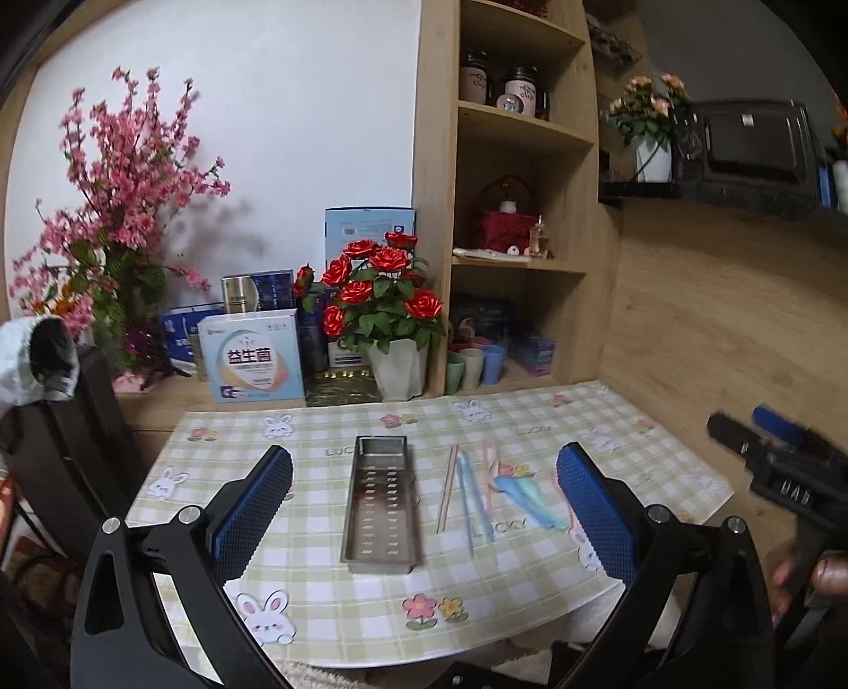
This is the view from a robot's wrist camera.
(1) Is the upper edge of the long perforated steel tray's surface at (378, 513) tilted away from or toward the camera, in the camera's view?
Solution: Away
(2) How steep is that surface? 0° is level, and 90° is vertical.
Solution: 0 deg
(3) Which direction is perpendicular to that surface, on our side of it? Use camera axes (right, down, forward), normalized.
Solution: (0.04, -0.94, -0.35)
